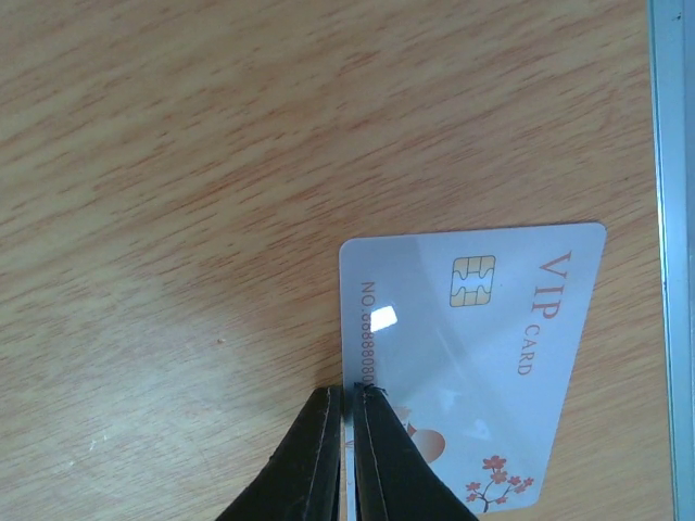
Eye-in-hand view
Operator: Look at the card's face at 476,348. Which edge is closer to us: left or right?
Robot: left
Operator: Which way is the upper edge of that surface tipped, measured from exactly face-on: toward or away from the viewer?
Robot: toward
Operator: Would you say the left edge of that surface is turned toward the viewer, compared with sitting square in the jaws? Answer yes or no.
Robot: yes
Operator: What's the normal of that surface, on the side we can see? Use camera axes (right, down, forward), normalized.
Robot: x=0.14, y=0.42, z=-0.90
